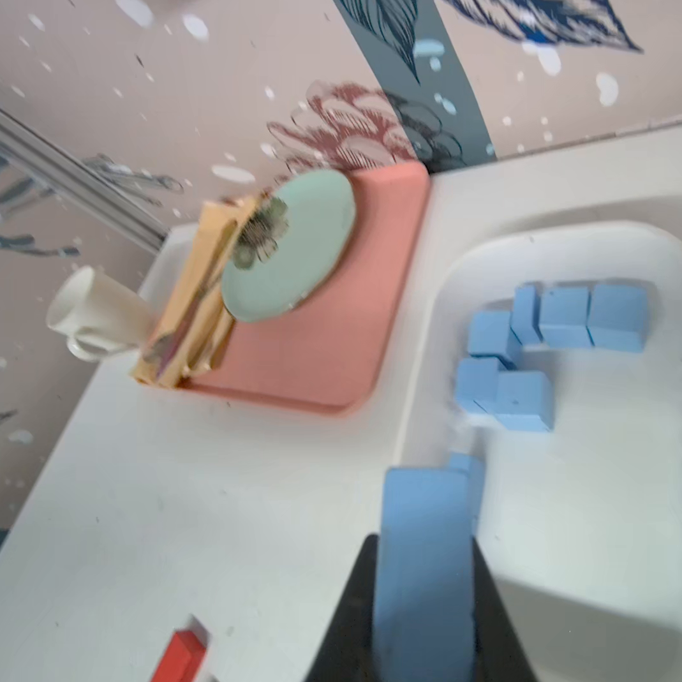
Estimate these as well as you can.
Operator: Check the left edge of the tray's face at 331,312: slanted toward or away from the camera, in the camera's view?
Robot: away
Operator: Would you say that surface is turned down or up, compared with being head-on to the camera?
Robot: up
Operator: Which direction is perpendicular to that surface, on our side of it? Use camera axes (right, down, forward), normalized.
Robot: [-0.59, -0.41, -0.69]
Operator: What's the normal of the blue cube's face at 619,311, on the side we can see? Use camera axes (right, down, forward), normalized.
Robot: [-0.59, -0.36, -0.73]
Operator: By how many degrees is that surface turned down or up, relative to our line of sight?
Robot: 24° up
